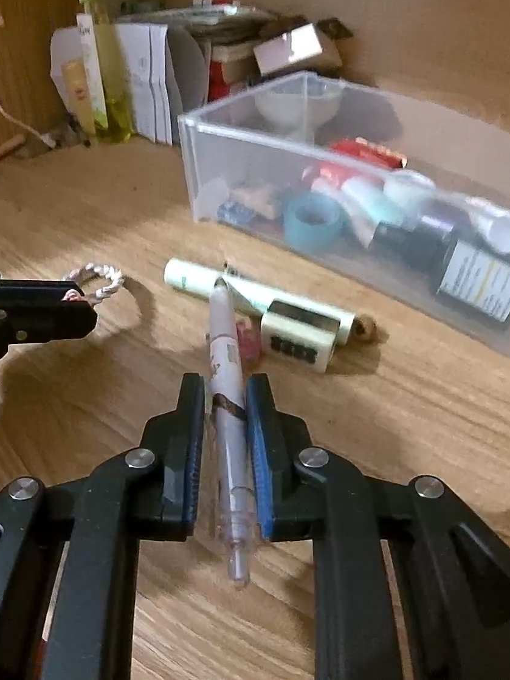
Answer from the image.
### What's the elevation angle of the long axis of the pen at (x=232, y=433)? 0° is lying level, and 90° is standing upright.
6 degrees

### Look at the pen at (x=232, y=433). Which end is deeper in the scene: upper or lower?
Upper

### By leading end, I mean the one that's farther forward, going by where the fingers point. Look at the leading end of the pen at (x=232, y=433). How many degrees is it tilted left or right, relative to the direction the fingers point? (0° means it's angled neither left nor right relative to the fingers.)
2 degrees left

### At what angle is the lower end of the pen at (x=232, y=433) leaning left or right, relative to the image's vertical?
4 degrees right

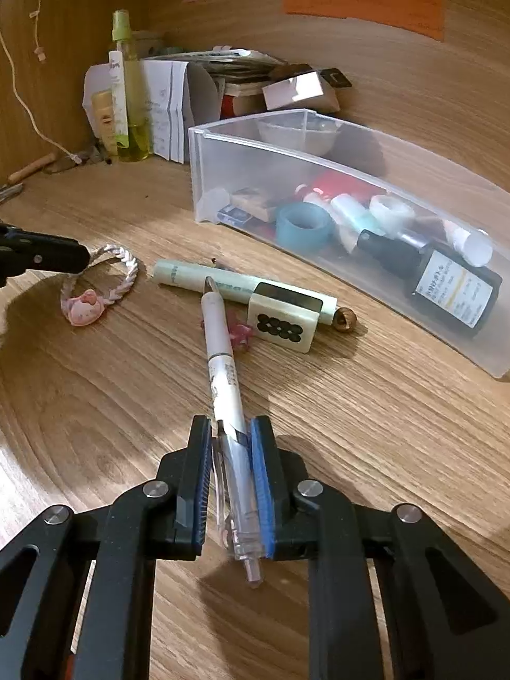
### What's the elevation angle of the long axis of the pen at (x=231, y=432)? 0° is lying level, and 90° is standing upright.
3 degrees

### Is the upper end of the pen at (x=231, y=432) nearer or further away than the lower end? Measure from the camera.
Further away

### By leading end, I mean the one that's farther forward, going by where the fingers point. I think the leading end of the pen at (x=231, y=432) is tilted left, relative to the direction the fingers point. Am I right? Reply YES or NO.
YES

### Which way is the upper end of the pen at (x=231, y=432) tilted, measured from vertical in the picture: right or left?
Left

